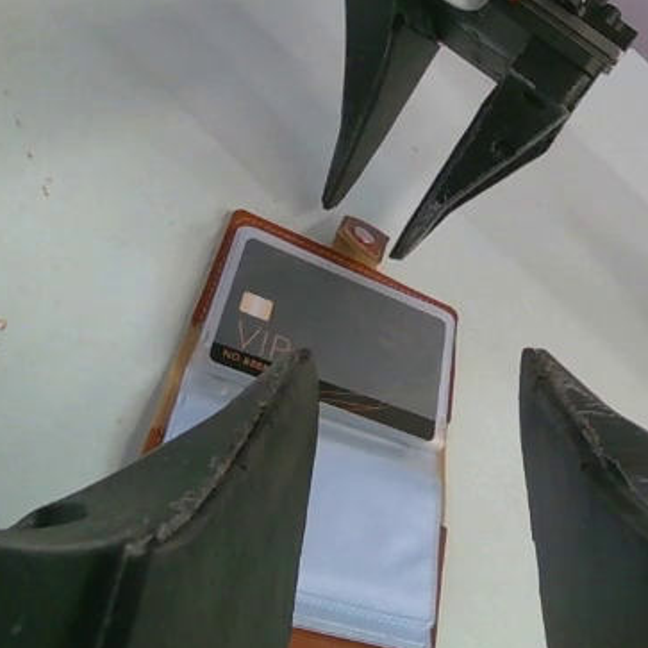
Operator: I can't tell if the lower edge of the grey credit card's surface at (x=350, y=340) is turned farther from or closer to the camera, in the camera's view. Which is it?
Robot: Closer
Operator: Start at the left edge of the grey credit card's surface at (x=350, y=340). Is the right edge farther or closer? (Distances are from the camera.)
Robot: Farther
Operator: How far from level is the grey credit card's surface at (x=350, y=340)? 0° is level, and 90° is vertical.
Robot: 3°
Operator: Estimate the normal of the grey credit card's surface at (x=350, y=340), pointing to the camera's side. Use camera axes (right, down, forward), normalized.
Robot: (0.40, -0.47, -0.78)
